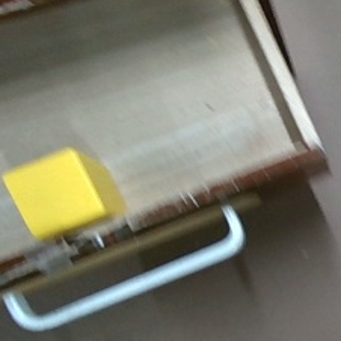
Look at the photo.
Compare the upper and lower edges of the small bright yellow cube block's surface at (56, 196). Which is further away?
Upper
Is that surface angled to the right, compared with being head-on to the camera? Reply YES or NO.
NO
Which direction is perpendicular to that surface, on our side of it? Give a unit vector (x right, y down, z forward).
(-0.27, -0.28, -0.92)
